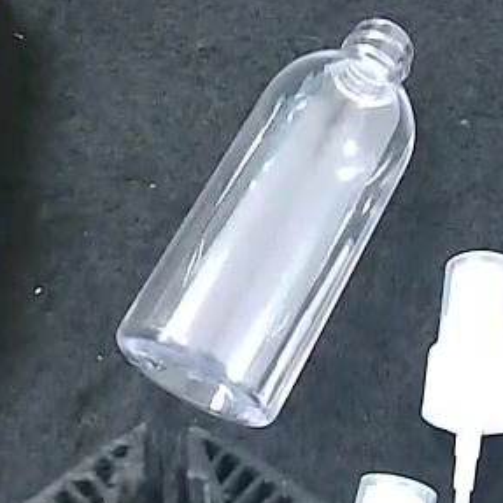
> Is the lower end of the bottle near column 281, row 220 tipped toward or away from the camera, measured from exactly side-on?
toward
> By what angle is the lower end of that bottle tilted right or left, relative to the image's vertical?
29° left
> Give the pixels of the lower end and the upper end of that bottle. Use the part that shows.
column 182, row 399 and column 390, row 21
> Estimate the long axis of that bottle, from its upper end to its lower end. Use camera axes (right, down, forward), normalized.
(-0.44, 0.78, -0.45)
